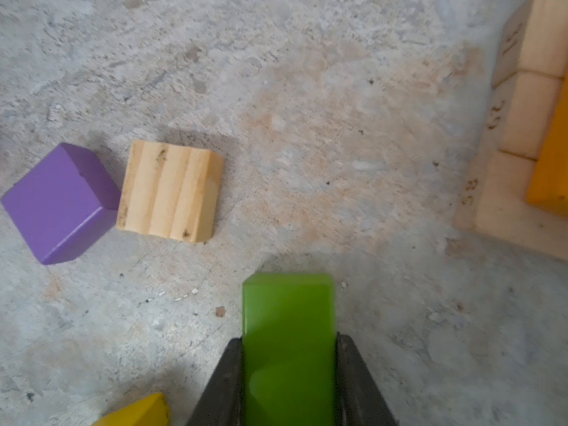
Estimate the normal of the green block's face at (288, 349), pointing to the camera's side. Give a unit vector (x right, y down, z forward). (-0.07, -0.05, -1.00)
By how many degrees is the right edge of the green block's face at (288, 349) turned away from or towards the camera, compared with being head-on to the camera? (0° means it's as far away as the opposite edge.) Towards by 3 degrees.
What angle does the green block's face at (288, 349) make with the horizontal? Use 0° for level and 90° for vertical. 4 degrees.
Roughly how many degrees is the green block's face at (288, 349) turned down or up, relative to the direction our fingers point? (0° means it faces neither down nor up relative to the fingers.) Up by 34 degrees.
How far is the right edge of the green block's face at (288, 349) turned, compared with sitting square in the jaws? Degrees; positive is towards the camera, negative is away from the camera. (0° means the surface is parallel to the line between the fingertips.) 3
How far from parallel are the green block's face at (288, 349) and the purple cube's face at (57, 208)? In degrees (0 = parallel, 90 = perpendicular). 4 degrees.
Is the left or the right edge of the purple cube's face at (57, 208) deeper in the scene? Left.
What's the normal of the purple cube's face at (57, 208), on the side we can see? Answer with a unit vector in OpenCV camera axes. (-0.12, 0.01, -0.99)
